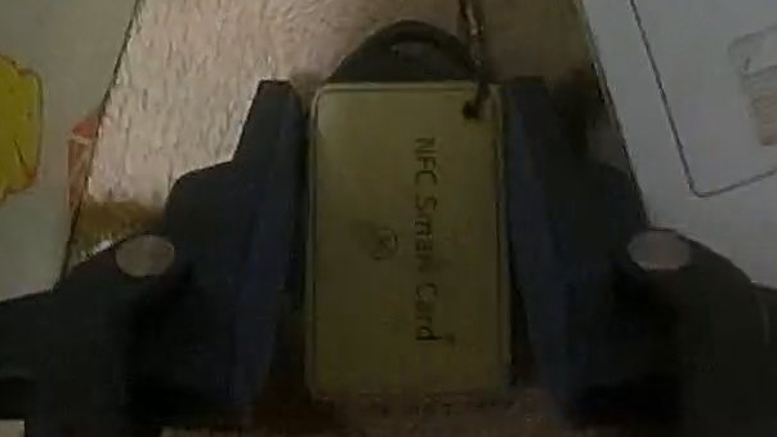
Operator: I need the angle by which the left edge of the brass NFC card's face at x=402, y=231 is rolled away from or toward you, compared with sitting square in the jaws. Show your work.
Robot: Normal (right, down, forward): [-0.06, -0.09, -0.99]
Line between the fingertips: [1.00, 0.00, -0.01]
Result: 3 degrees away
